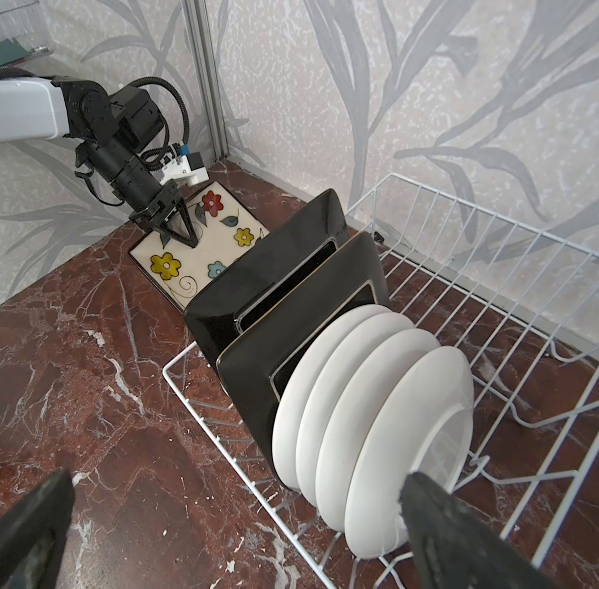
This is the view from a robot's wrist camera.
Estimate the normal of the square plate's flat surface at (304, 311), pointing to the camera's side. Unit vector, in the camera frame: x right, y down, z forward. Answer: x=0.51, y=-0.06, z=-0.86
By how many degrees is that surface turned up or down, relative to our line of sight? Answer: up by 1°
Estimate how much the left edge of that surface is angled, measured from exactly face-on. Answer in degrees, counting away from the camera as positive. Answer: -32
